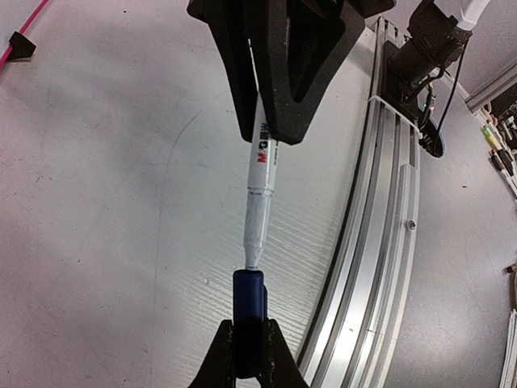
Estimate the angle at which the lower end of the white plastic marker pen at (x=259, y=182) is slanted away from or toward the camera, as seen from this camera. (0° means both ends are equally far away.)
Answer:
toward by 7°
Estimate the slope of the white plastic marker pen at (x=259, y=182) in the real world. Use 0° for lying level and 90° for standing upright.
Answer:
19°
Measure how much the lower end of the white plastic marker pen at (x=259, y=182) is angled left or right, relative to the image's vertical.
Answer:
left by 4°
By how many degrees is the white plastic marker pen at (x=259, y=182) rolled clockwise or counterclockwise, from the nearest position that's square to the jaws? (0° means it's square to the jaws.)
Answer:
clockwise by 5°
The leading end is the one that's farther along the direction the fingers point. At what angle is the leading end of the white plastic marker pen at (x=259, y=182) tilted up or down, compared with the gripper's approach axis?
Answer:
up by 60°
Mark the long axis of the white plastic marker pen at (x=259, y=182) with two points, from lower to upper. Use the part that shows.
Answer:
(x=253, y=270) and (x=265, y=95)
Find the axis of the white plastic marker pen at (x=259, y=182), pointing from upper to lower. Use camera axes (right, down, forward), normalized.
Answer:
(-0.07, 1.00, -0.06)
